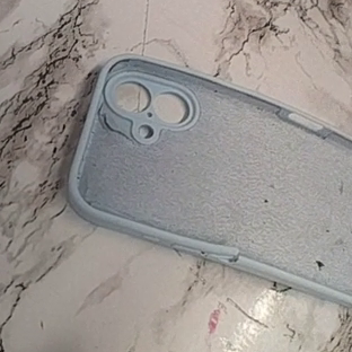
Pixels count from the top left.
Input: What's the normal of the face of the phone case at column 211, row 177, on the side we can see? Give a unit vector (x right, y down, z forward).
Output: x=0.30, y=-0.36, z=-0.88
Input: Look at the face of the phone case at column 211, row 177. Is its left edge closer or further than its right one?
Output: Closer
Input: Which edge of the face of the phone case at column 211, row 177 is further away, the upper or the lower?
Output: Upper
